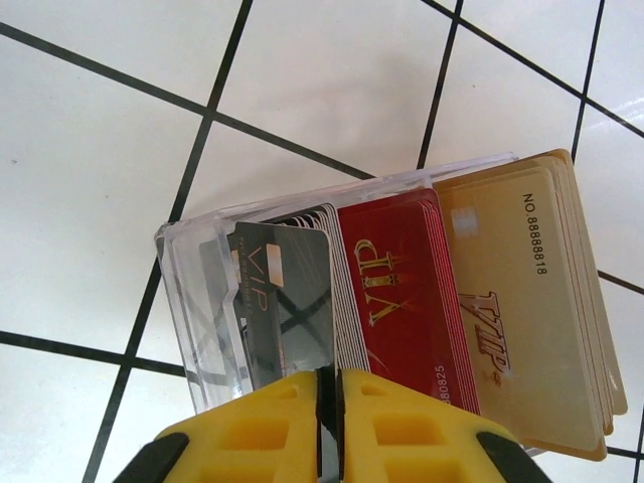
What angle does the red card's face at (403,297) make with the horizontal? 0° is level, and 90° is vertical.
37°
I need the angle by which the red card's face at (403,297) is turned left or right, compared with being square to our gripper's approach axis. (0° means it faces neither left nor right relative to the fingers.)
16° left
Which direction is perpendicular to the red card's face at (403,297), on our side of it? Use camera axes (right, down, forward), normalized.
x=-0.27, y=0.04, z=-0.96
